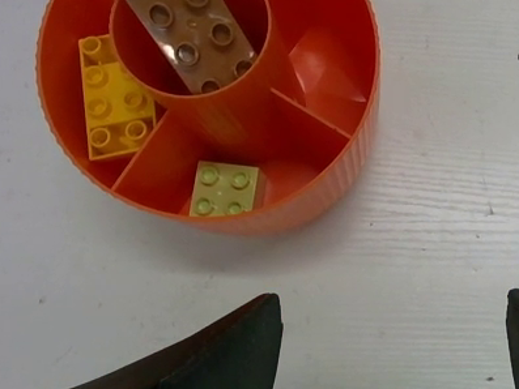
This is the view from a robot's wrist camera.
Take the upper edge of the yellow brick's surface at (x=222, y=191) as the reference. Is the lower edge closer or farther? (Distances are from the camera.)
Closer.
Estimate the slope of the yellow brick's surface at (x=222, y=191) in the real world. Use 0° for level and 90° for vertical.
3°.
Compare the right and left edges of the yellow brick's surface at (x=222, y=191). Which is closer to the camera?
The right edge.
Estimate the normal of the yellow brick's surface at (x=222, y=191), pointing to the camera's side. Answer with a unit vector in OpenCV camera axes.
(-0.19, -0.26, -0.95)
